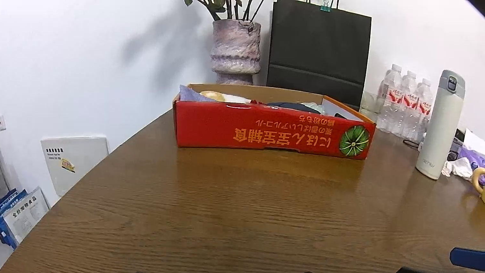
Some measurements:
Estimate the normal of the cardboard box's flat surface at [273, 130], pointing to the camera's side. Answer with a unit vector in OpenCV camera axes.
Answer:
(0.09, 0.40, -0.91)
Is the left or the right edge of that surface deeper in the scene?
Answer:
the right edge
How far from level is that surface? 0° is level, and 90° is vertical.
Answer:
86 degrees
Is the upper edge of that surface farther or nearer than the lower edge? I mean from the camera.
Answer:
nearer
